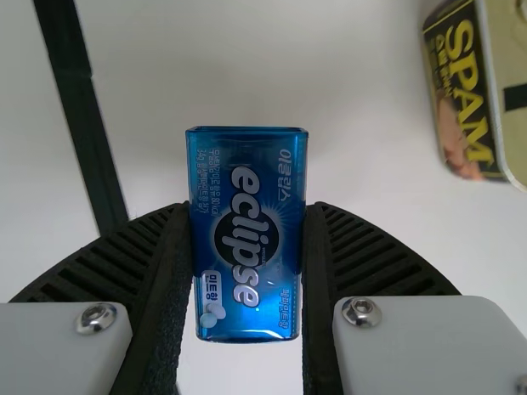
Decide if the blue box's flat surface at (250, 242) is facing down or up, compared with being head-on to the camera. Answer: down
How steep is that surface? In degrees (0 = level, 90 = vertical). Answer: 4°
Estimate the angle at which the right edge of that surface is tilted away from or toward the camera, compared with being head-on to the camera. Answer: toward by 4°
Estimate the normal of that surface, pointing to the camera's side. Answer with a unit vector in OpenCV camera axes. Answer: [-0.02, 0.19, -0.98]
